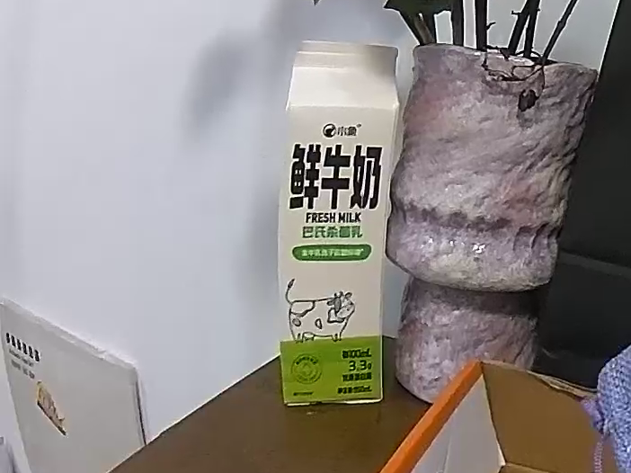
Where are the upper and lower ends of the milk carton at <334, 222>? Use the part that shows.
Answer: <363, 44> and <324, 403>
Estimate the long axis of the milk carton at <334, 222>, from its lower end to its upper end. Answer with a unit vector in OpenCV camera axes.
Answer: x=0.07, y=-0.97, z=-0.23
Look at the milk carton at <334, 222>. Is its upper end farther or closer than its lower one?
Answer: closer
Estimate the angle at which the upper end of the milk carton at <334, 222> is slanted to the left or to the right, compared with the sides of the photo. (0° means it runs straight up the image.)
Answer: right by 6 degrees
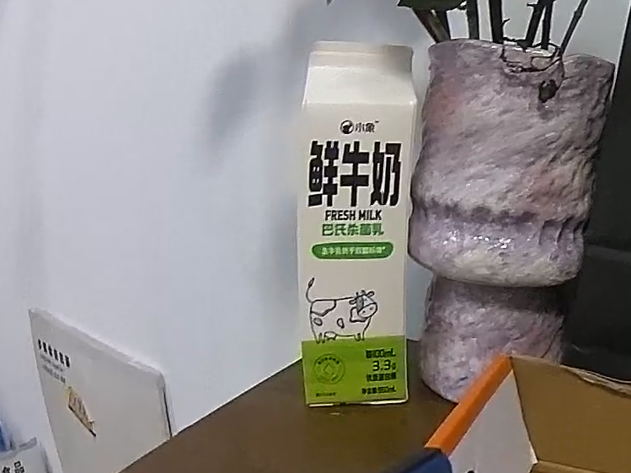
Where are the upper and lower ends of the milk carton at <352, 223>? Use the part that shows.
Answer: <363, 43> and <358, 403>
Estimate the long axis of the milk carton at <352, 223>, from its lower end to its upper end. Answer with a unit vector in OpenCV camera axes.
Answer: x=-0.02, y=-0.98, z=-0.20
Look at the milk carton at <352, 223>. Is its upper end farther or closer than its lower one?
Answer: closer
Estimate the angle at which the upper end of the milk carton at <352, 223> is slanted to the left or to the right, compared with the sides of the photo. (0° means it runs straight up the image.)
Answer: right by 1 degree
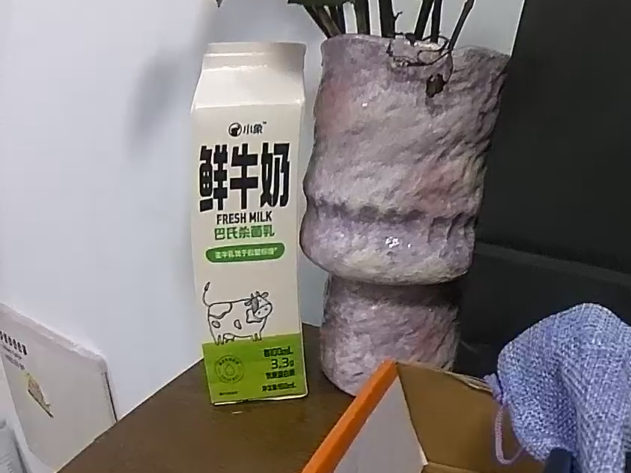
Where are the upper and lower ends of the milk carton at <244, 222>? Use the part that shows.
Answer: <255, 42> and <257, 403>
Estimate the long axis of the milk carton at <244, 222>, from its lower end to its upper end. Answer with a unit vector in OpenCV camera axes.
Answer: x=0.00, y=-0.97, z=-0.24
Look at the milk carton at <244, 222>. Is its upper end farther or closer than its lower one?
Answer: closer
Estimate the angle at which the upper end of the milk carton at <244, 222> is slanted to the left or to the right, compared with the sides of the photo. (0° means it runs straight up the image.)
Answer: 0 degrees
